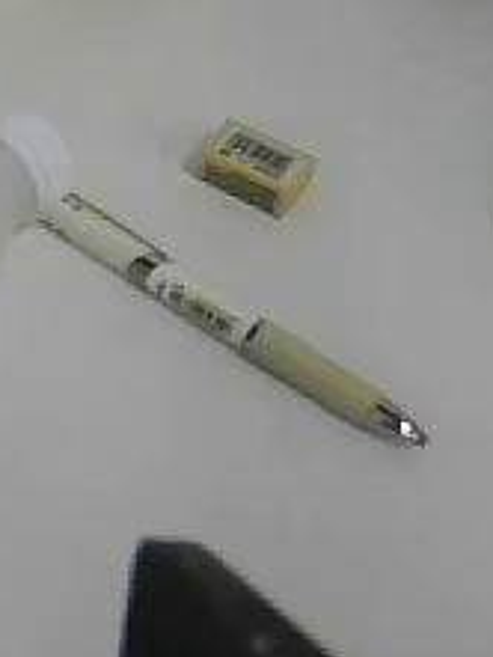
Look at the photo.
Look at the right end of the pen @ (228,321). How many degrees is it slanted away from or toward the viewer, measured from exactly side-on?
toward the viewer by 12 degrees
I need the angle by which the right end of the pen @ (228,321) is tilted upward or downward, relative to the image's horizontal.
downward by 33 degrees
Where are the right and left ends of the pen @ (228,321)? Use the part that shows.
(421,447) and (51,206)
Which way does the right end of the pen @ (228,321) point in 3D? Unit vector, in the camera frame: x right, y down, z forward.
[0.81, 0.55, -0.20]
